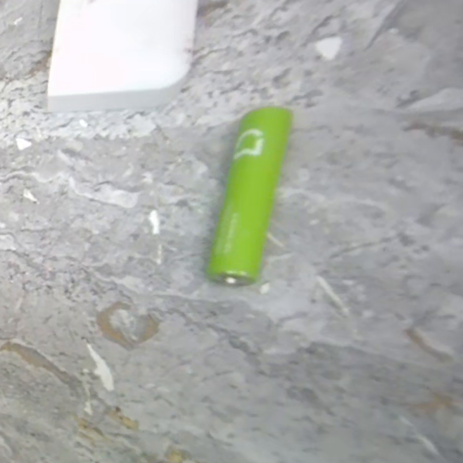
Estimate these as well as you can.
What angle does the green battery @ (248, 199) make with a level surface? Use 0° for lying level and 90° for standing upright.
0 deg.
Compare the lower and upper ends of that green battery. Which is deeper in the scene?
Upper.
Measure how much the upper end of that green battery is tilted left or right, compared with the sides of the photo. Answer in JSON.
{"direction": "right", "degrees": 13}
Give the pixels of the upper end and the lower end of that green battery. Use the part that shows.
(269, 107) and (228, 284)
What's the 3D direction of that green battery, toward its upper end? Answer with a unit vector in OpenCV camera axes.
[0.14, -0.93, 0.35]
